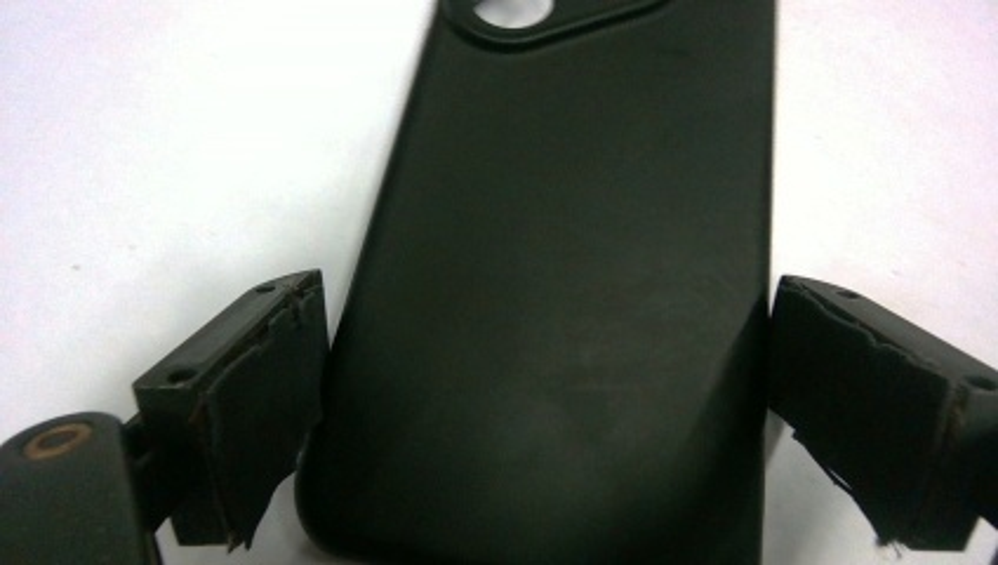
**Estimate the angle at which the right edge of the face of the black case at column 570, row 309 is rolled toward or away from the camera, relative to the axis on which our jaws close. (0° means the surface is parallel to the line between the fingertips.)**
0°.

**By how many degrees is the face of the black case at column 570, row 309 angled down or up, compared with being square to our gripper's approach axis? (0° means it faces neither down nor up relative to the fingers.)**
35° up.

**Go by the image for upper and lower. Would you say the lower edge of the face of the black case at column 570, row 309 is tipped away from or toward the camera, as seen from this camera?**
Toward.

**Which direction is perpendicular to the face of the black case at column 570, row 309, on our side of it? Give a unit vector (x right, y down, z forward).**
x=0.00, y=-0.28, z=-0.96

